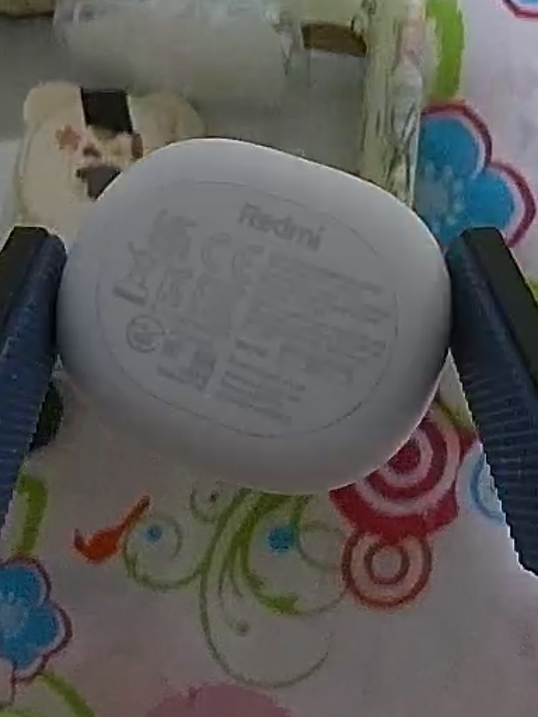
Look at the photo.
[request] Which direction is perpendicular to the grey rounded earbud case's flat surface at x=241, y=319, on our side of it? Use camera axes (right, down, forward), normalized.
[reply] [-0.09, -0.01, -1.00]
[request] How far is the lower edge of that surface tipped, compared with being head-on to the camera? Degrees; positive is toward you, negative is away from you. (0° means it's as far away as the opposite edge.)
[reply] 3
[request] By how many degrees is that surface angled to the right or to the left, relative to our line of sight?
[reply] 7 degrees left
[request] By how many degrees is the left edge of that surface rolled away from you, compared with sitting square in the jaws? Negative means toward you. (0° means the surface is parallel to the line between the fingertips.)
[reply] 6
